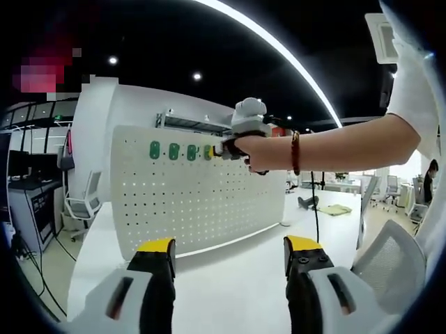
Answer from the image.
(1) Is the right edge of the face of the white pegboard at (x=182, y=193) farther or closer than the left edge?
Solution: Farther.
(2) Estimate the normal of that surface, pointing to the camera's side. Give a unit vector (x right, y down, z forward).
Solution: x=0.58, y=0.03, z=-0.82
